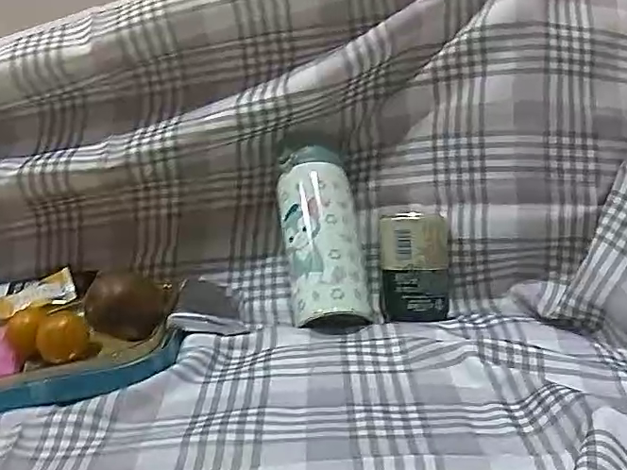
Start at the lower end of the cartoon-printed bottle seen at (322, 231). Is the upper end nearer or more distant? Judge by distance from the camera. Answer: More distant.
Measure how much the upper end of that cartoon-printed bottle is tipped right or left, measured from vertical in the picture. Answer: Left by 10°.
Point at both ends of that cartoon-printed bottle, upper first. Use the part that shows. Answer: (304, 137) and (338, 327)
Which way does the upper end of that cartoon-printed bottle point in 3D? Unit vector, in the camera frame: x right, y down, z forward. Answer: x=-0.13, y=-0.85, z=0.50
